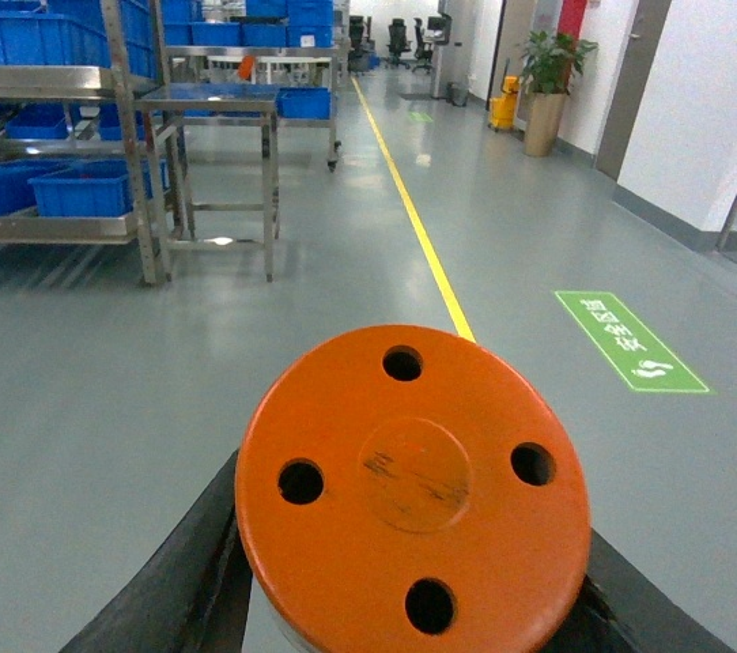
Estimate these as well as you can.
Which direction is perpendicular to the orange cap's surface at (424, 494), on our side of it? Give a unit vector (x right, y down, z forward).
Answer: [0.09, -0.33, -0.94]
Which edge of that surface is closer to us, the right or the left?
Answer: left
